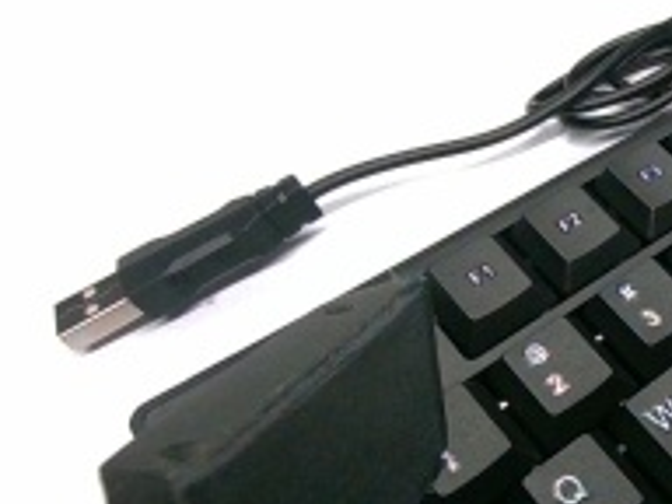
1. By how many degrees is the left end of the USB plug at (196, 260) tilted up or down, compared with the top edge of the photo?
Down by 29 degrees
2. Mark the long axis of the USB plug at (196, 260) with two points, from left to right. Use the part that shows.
(58, 335) and (312, 196)
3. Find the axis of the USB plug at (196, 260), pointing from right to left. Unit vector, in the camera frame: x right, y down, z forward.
[-0.83, 0.55, 0.00]
